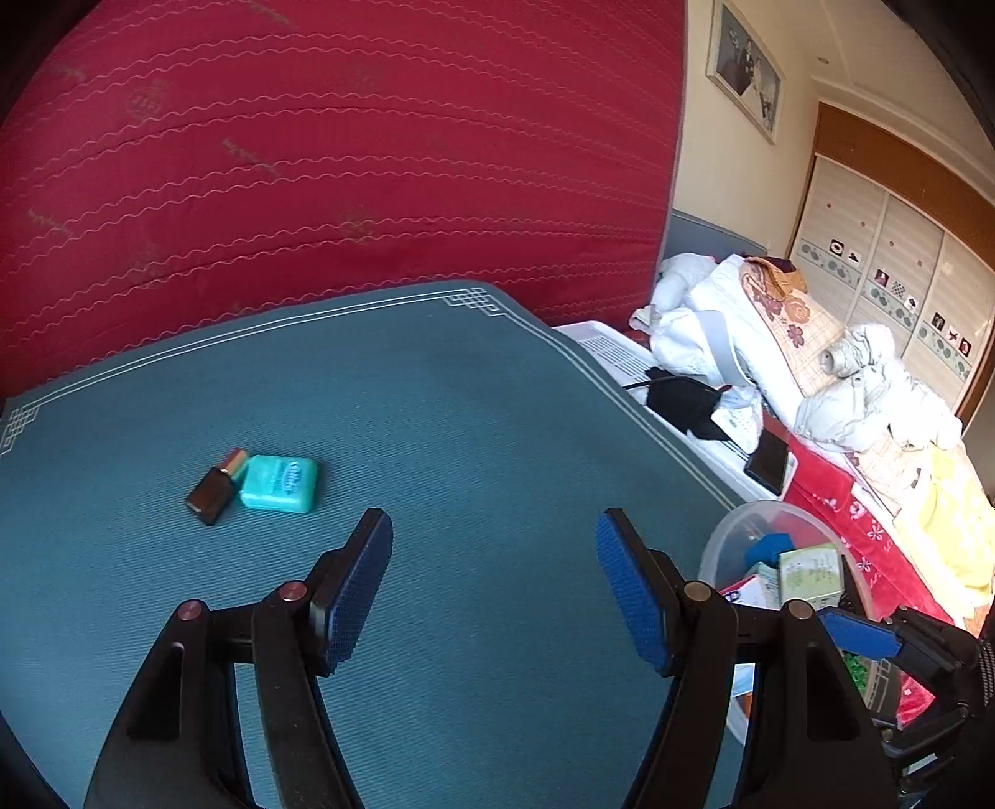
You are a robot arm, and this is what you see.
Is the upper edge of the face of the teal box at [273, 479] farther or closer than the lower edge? farther
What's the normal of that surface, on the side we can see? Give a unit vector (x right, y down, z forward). x=0.18, y=-0.71, z=-0.68
